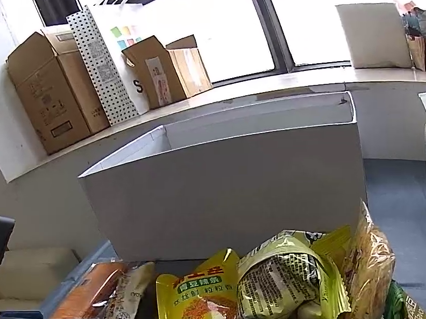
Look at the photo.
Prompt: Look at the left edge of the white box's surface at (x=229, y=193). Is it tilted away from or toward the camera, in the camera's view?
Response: away from the camera

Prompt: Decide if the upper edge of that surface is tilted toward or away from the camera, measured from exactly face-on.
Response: toward the camera

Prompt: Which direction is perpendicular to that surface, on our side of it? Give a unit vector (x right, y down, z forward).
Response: [-0.34, 0.35, -0.87]

